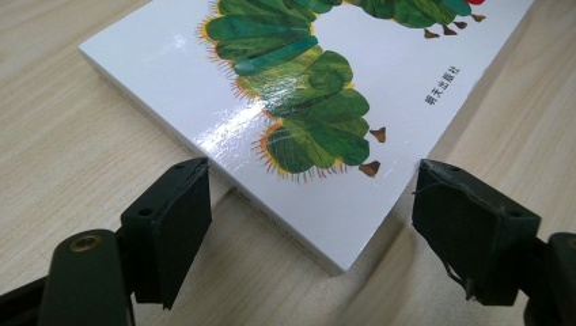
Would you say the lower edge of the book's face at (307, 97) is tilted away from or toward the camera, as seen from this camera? Toward.
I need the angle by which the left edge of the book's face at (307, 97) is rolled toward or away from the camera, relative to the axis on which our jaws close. Toward by 3 deg.
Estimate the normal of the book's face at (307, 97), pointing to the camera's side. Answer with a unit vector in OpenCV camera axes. [0.06, -0.41, -0.91]
